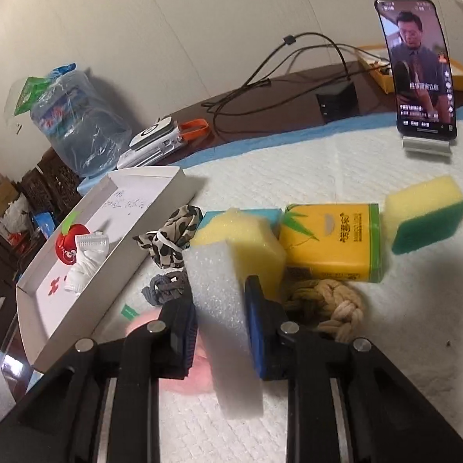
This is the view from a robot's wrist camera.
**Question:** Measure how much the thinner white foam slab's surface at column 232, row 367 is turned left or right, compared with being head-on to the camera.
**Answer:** 6 deg left

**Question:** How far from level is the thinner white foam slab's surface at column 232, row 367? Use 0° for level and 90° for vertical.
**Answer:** 43 deg

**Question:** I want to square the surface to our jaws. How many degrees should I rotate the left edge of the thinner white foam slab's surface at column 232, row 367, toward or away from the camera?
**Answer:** turn it 7 deg toward the camera

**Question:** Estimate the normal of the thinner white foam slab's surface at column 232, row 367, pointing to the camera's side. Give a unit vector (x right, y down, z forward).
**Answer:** [-0.09, -0.05, -1.00]

